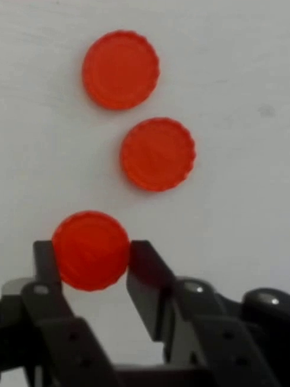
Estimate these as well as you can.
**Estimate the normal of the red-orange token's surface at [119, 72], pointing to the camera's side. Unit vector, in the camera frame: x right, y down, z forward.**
(0.29, 0.12, -0.95)

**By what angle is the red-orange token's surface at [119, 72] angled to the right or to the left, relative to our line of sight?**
to the right by 13 degrees

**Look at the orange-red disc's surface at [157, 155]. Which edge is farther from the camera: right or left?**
the right edge

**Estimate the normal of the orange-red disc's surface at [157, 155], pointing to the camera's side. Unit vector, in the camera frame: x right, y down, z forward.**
(0.29, 0.12, -0.95)

